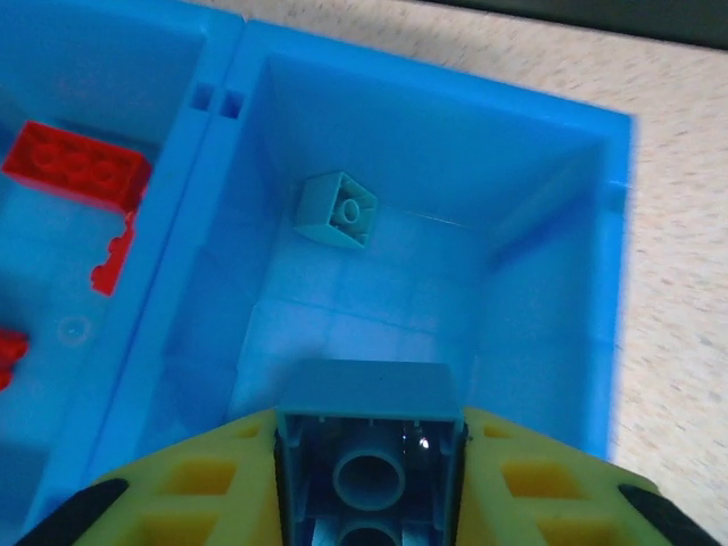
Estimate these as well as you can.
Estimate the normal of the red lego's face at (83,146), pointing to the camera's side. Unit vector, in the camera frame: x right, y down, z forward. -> (0.10, -0.04, -0.99)
